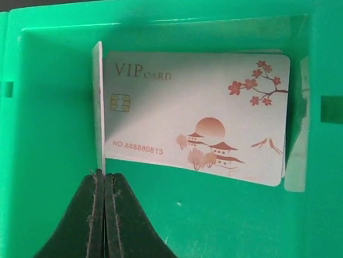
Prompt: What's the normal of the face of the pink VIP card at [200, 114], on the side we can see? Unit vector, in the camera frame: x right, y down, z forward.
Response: [-0.27, 0.08, -0.96]

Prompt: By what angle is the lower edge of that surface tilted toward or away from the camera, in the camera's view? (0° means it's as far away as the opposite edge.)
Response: 2° away.

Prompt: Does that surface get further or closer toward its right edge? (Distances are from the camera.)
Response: Closer.

